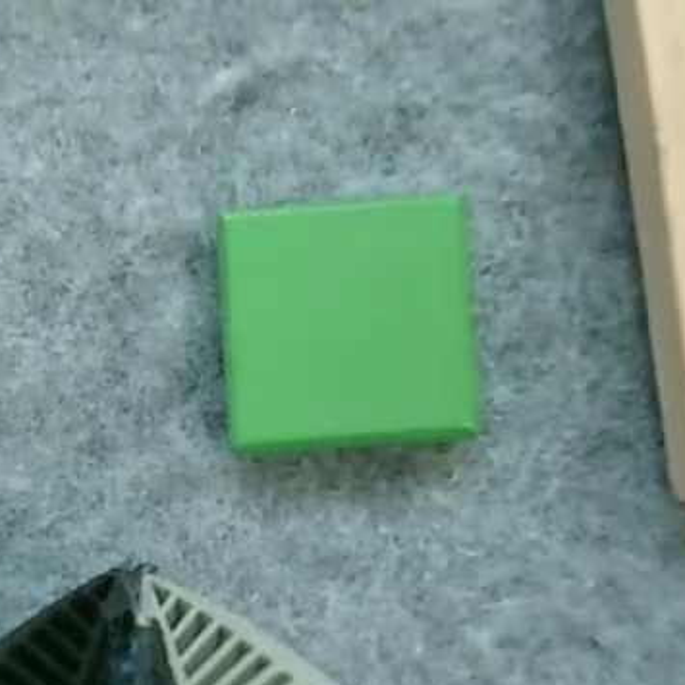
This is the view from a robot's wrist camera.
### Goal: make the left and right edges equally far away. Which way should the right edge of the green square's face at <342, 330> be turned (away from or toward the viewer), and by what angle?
turn it toward the viewer by 4 degrees

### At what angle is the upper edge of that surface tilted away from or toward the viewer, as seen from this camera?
away from the viewer by 12 degrees

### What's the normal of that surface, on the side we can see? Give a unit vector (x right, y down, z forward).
[0.07, -0.19, -0.98]

